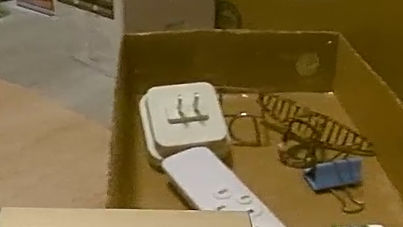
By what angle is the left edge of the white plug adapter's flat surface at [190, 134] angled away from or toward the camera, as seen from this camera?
toward by 8°
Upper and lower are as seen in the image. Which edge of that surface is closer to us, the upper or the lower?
lower
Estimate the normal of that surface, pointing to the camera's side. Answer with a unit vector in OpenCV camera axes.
x=0.13, y=-0.57, z=-0.81
